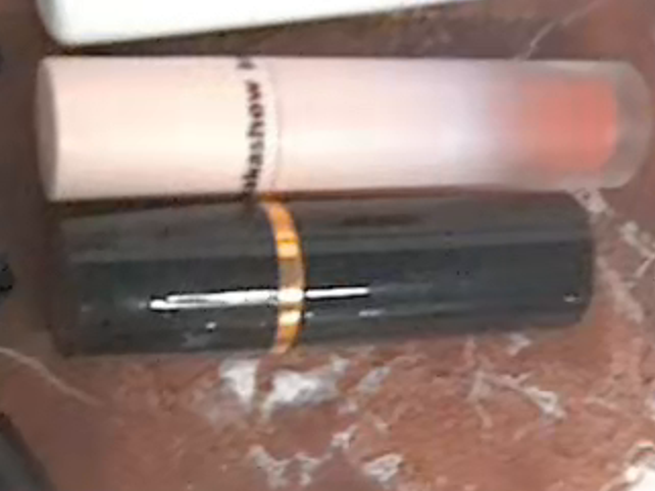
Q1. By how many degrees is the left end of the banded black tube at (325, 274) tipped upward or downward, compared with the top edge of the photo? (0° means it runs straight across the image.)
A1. 4 degrees downward

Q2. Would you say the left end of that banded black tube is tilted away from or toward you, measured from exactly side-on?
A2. toward me

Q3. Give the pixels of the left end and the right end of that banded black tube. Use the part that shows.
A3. (56, 294) and (597, 253)

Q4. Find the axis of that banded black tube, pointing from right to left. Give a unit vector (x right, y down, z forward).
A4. x=-0.94, y=0.06, z=-0.33

